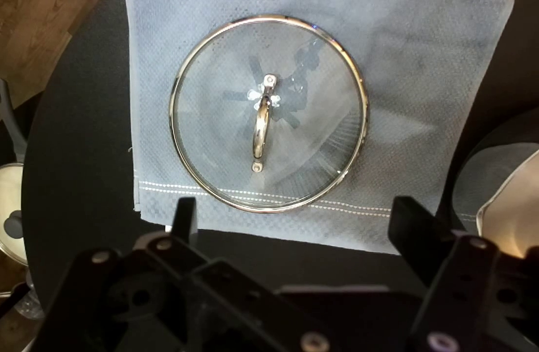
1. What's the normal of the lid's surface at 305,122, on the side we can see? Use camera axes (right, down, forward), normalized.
[-0.08, 0.30, -0.95]
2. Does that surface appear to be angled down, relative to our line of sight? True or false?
True
